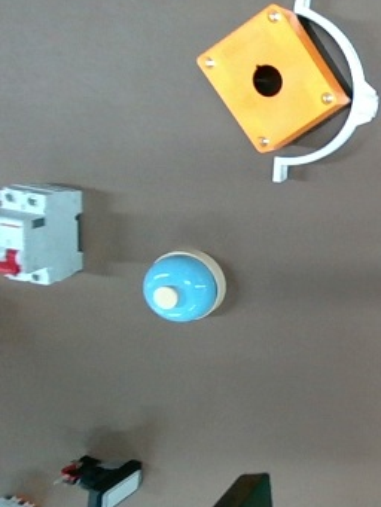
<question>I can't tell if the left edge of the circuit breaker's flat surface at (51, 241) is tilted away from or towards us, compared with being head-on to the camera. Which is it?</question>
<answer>Towards us</answer>
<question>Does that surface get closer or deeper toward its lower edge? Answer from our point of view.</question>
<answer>Deeper</answer>
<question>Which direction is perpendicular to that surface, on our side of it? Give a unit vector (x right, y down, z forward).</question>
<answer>[0.89, 0.16, -0.42]</answer>
